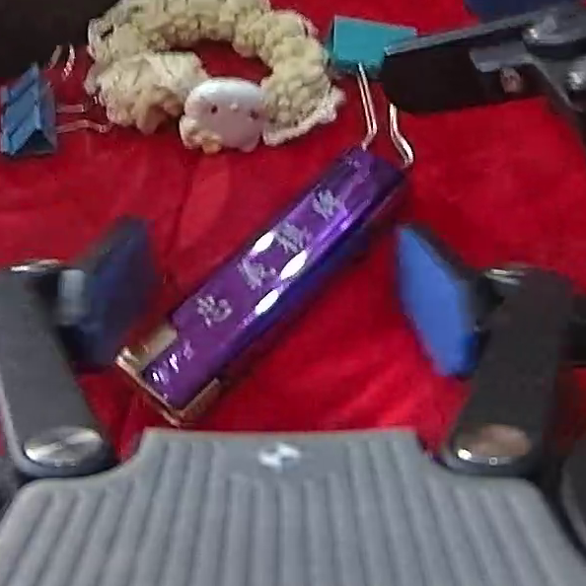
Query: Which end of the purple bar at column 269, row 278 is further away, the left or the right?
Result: the right end
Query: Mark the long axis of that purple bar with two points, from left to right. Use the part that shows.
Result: column 148, row 393 and column 388, row 158
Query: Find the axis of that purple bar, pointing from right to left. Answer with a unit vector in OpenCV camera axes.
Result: (-0.63, 0.65, -0.42)
